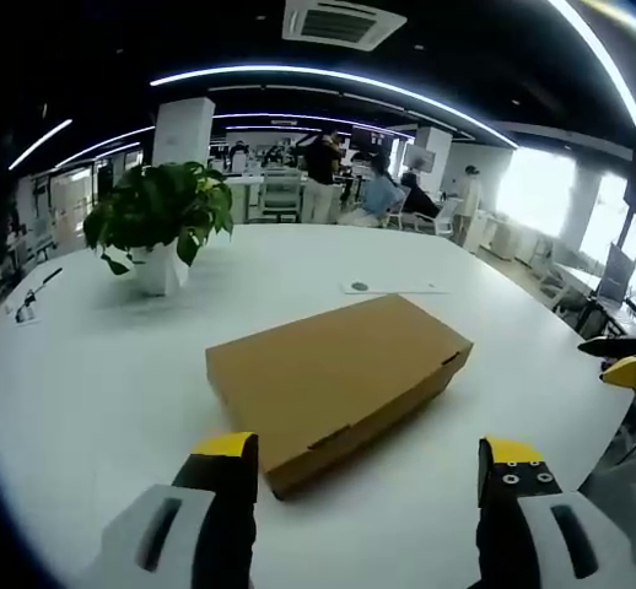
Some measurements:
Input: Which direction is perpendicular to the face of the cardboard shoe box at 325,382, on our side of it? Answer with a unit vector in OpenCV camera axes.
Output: x=0.07, y=-0.87, z=-0.48
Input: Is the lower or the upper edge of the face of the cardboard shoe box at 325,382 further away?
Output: upper
